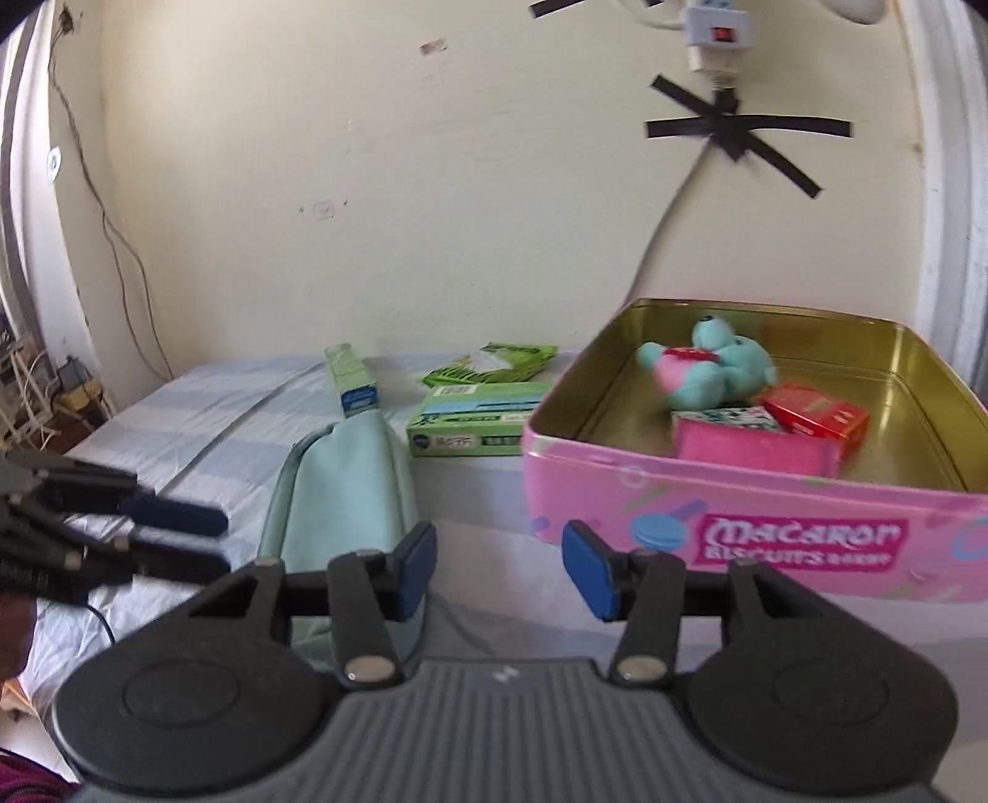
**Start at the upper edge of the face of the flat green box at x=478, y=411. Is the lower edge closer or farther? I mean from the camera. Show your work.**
Normal (right, down, forward): (-0.16, -0.88, -0.45)
Result: Closer.

